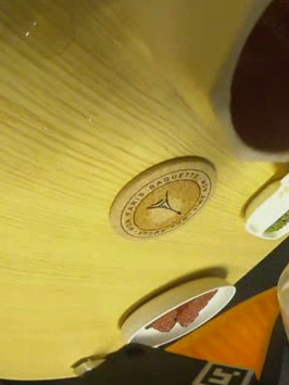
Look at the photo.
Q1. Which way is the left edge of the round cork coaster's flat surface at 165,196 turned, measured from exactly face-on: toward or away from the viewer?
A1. toward the viewer

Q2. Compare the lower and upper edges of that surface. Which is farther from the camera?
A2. the lower edge

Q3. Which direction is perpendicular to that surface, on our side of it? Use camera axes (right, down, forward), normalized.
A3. (0.48, 0.63, -0.61)

